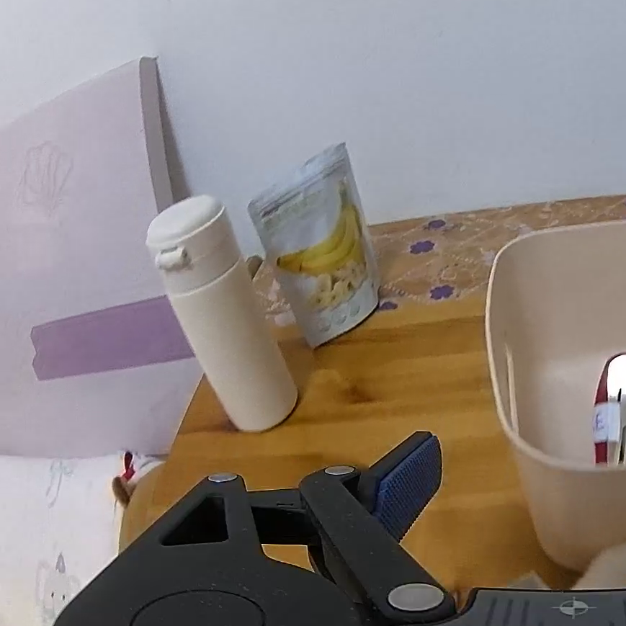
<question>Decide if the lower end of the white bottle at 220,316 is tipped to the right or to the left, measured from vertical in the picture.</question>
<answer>right</answer>
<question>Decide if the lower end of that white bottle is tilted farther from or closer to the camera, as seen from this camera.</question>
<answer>farther</answer>
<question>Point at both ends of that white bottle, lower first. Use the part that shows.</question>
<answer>273,427 and 178,202</answer>
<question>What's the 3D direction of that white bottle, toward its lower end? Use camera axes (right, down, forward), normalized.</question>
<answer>[0.28, 0.80, 0.53]</answer>
